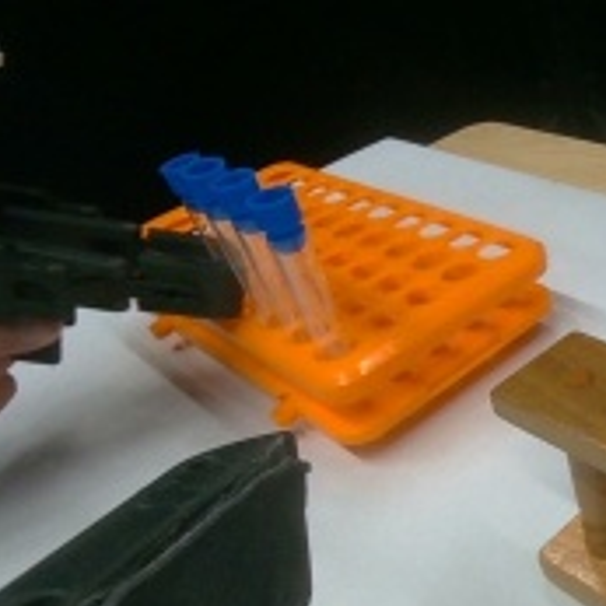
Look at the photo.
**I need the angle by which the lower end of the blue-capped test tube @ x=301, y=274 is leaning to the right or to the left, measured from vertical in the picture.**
21 degrees to the right

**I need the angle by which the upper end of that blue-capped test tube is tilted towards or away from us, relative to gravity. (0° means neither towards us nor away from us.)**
6 degrees towards us

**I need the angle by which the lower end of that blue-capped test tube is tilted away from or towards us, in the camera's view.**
31 degrees away from us

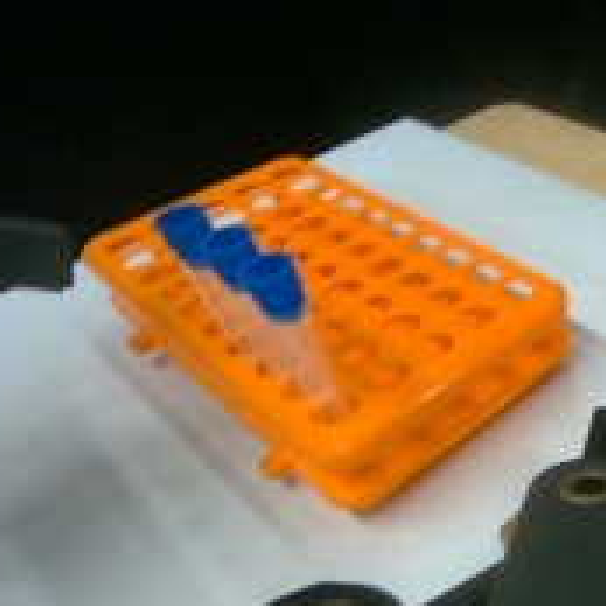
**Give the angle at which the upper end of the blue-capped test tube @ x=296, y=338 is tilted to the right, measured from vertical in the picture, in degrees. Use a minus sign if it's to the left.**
-23

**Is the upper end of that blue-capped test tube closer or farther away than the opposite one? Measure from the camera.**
closer

